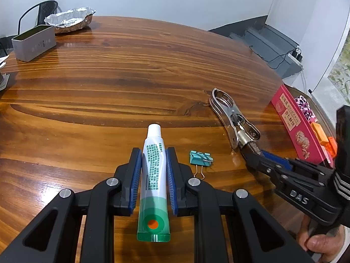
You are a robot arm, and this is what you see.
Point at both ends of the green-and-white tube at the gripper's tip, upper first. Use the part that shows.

(153, 124) and (154, 242)

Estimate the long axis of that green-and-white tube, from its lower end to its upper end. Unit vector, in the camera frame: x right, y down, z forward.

(-0.10, -0.73, 0.67)

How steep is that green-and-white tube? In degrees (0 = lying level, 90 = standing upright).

6°

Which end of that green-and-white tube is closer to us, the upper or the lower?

lower

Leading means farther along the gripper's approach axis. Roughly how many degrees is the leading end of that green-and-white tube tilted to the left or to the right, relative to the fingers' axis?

0°

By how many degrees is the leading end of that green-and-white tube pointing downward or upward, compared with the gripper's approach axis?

up by 25°

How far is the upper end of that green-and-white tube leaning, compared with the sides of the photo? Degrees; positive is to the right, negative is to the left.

0

